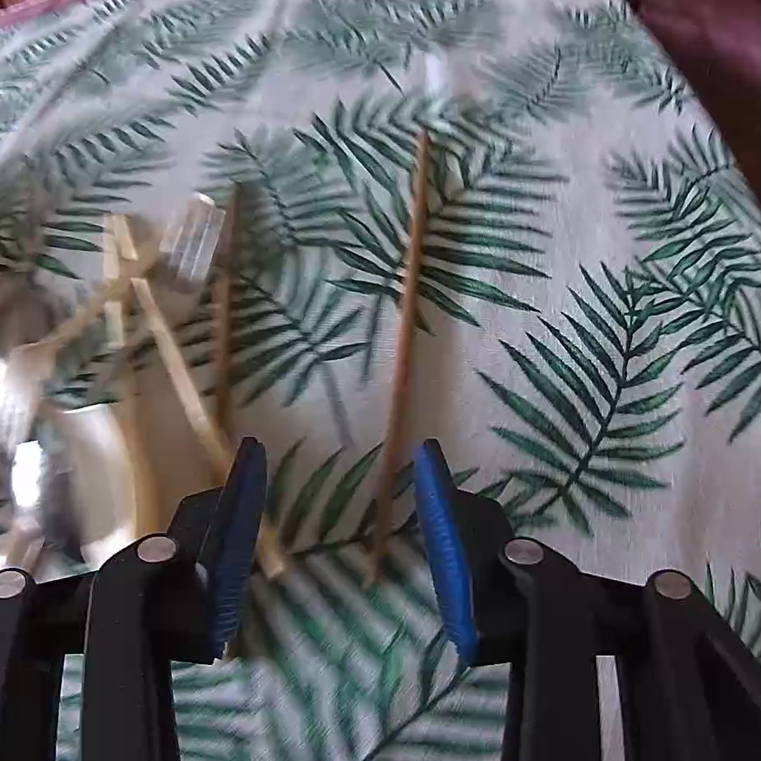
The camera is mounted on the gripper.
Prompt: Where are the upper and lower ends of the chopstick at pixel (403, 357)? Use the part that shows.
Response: (425, 130) and (372, 583)

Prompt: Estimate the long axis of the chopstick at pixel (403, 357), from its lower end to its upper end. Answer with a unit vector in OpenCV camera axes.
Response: x=0.13, y=-0.91, z=0.40

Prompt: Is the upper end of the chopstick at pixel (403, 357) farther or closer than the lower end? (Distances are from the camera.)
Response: Farther.

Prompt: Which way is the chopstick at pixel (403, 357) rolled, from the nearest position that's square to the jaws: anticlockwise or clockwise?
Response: Clockwise.

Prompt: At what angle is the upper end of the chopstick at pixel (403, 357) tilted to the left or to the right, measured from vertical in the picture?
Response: 7° right.

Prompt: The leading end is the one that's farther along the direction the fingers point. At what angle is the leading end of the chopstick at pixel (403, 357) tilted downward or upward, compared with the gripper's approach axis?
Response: 46° up.

